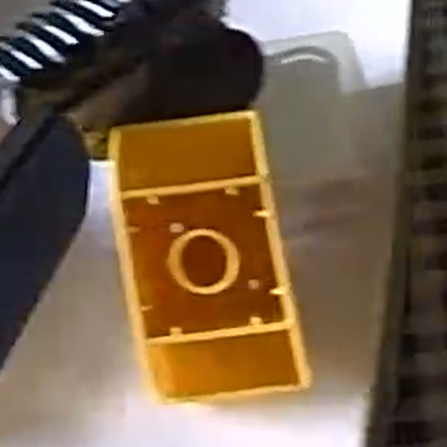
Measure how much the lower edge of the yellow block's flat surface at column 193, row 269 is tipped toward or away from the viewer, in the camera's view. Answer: 3 degrees away
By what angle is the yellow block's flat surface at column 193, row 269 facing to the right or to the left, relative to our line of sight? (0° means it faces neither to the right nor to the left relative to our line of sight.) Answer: 4 degrees left
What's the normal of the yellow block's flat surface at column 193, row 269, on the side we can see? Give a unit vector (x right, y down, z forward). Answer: [-0.04, 0.00, -1.00]
